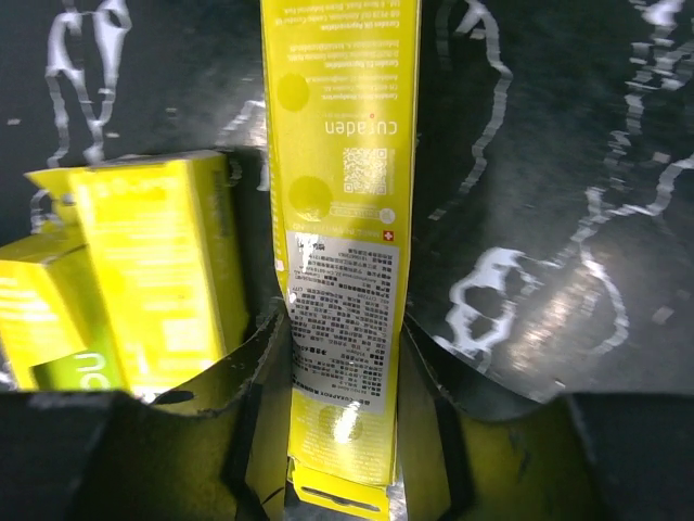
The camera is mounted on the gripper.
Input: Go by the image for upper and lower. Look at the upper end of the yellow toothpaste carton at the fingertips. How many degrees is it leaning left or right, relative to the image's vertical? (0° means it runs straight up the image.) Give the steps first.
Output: Ends: upper <344, 0>; lower <344, 519>
Result: 0°
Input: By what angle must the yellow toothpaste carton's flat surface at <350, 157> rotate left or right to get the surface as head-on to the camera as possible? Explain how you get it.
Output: Normal (right, down, forward): [-0.27, 0.31, -0.91]
Result: turn it 15° right
